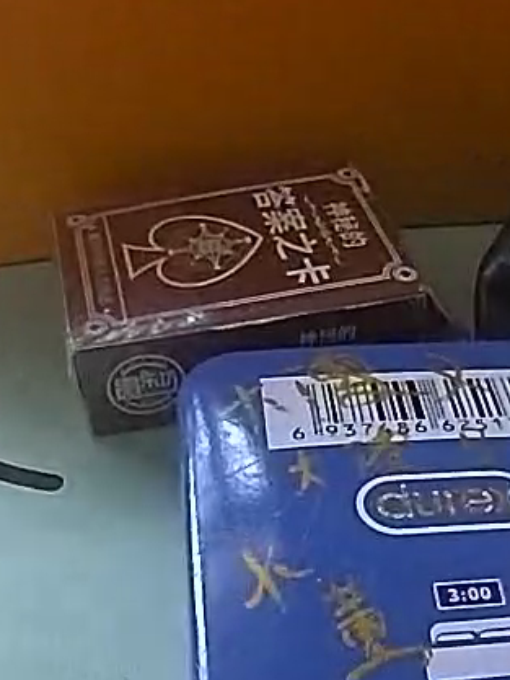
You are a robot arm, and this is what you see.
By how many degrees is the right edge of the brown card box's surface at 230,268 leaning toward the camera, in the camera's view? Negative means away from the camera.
5
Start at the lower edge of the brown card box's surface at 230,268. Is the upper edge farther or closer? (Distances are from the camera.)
farther
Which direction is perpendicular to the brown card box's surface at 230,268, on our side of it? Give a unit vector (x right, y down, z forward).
[-0.03, -0.75, -0.66]
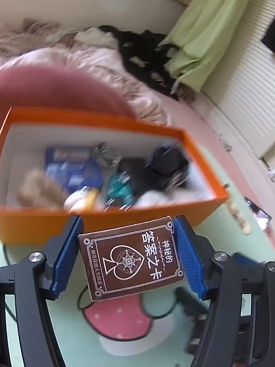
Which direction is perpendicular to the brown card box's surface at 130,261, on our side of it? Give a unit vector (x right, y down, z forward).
[0.22, -0.35, -0.91]
